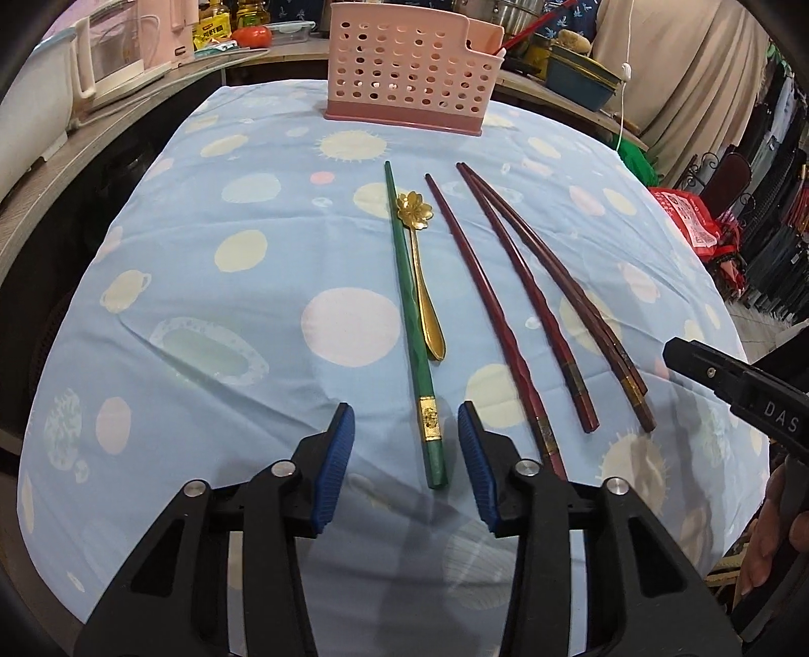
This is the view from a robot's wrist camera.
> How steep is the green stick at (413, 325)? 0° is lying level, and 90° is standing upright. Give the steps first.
Ends: lower (438, 488); upper (385, 162)
Axis, upper to lower (right, down, forward): (0.12, 0.85, -0.51)
Up: (0.14, -0.52, -0.84)
Result: 0°
